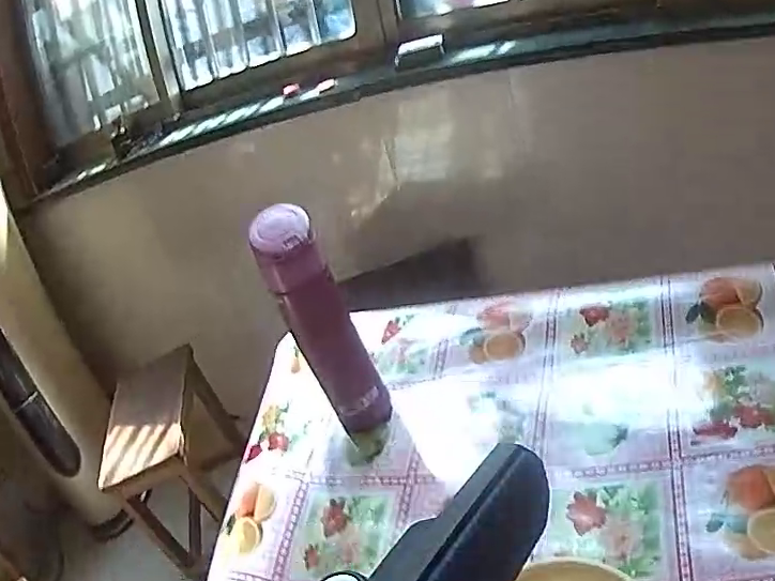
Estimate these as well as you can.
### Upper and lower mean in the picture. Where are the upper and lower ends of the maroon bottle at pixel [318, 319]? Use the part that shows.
[271, 206] and [376, 429]

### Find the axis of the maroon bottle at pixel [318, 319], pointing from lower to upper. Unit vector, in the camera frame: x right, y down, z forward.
[-0.34, -0.80, -0.49]

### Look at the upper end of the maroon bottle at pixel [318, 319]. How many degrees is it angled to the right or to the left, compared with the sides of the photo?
25° to the left

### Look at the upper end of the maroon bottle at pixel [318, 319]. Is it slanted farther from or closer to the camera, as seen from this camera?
closer to the camera

